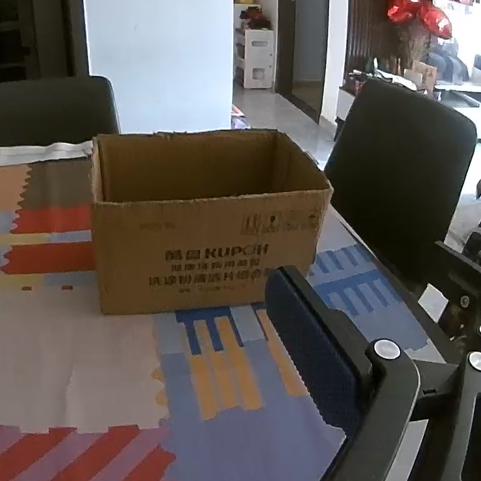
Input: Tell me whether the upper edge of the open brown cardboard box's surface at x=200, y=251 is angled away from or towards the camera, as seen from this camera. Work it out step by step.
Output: Normal (right, down, forward): x=0.25, y=0.64, z=-0.73
Result: Towards.
